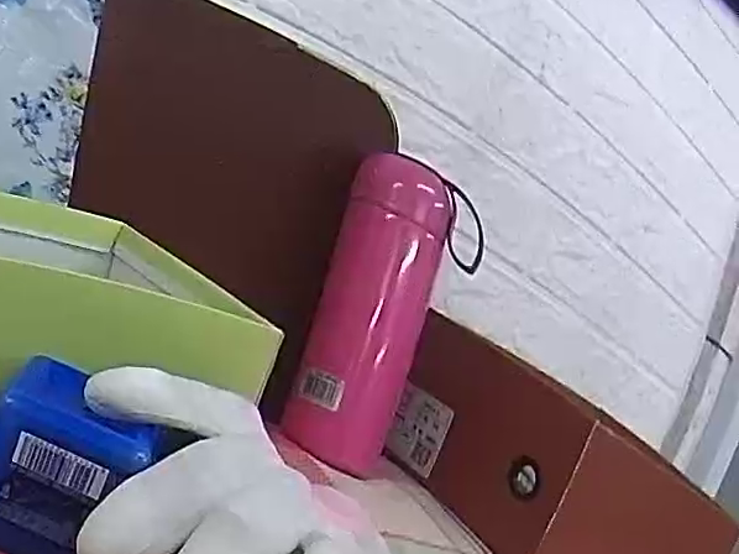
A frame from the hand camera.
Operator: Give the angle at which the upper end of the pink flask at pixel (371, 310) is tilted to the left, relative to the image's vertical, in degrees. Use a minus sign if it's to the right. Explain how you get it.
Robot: Ends: upper (408, 157); lower (324, 462)
Result: -15
